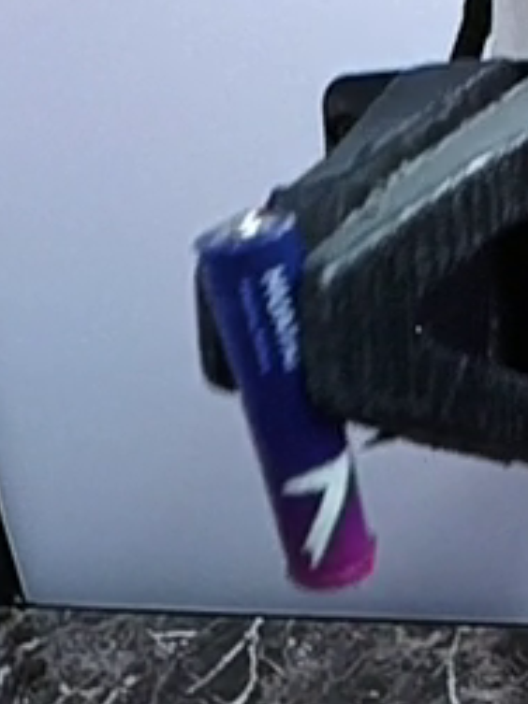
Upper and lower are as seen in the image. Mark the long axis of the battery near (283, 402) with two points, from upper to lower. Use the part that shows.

(224, 218) and (340, 588)

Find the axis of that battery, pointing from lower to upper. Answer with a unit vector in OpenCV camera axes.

(-0.29, -0.91, -0.30)

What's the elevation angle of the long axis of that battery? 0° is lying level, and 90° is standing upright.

82 degrees

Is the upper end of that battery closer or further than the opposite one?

Closer

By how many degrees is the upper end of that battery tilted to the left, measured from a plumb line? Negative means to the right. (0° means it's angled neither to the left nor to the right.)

7

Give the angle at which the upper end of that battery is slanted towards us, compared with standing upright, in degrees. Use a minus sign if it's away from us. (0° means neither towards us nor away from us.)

4

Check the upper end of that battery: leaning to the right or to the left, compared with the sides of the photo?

Left

